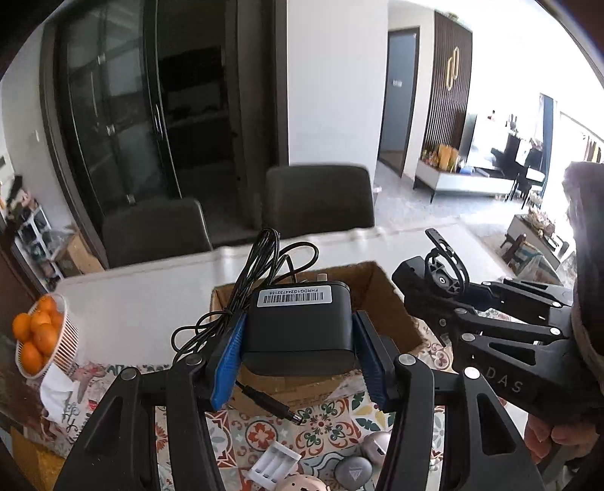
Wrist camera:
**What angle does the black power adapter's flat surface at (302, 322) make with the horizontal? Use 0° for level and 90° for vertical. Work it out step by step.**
Normal (right, down, forward): (-0.08, -0.70, -0.71)
Up: (0.01, -0.77, -0.64)
Result: 8 deg

